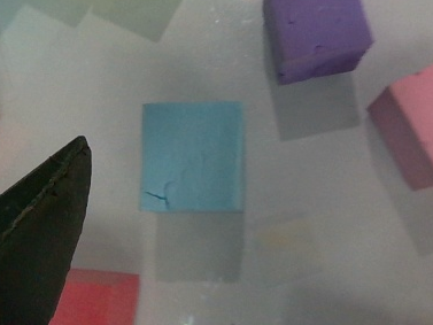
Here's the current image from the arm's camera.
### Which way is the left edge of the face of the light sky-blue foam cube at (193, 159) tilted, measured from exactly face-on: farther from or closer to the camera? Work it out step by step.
Normal (right, down, forward): [-0.10, -0.13, -0.99]
Result: farther from the camera

